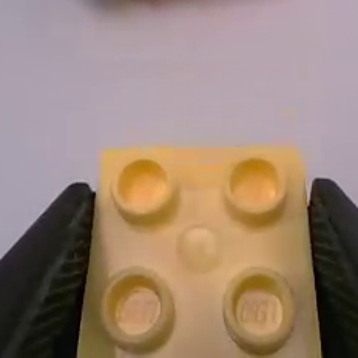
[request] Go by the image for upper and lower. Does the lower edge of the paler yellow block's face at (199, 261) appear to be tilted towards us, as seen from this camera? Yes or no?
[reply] Yes
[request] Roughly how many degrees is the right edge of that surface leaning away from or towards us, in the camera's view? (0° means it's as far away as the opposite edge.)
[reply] 2° towards
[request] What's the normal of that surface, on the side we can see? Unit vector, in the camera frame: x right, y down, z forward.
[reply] (-0.07, -0.27, -0.96)
